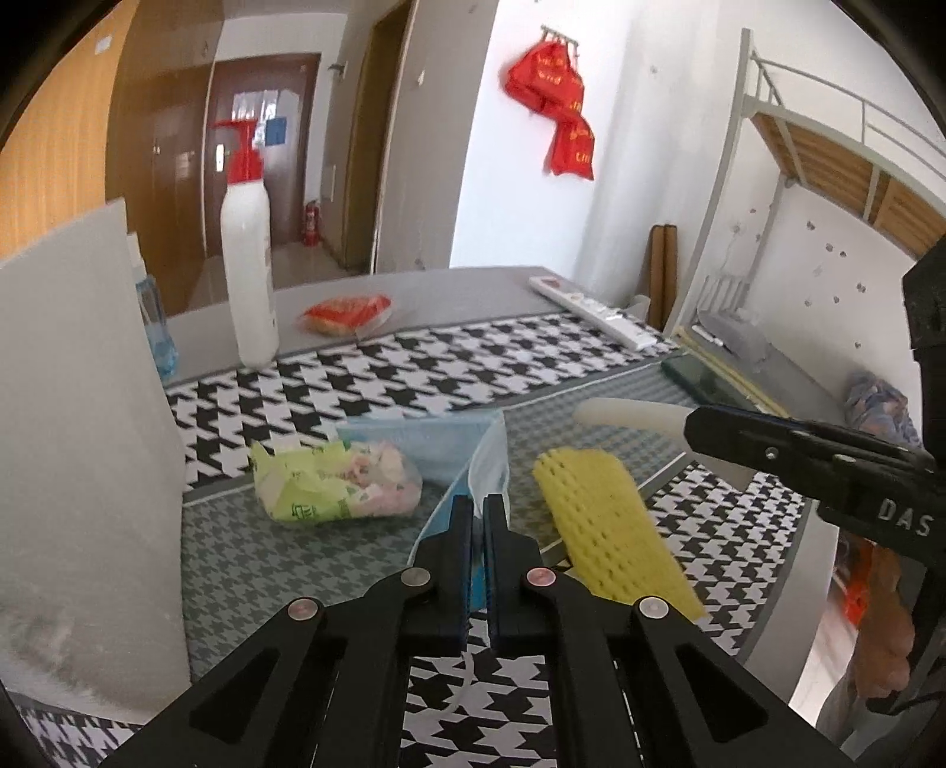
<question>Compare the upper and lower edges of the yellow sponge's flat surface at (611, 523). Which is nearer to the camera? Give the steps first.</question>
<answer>Normal (right, down, forward): (-0.03, -0.75, -0.66)
Result: the lower edge</answer>
